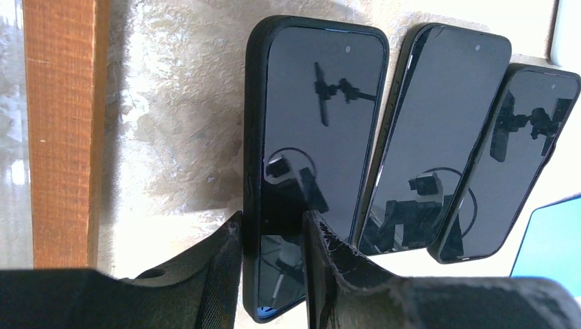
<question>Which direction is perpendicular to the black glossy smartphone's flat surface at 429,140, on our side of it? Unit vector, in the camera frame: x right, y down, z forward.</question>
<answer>[0.31, 0.41, -0.86]</answer>
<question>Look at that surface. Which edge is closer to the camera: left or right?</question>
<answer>Left</answer>
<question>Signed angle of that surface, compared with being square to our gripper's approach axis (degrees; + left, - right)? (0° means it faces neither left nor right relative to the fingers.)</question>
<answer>-20</answer>
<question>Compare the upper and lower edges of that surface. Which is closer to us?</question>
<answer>Upper</answer>
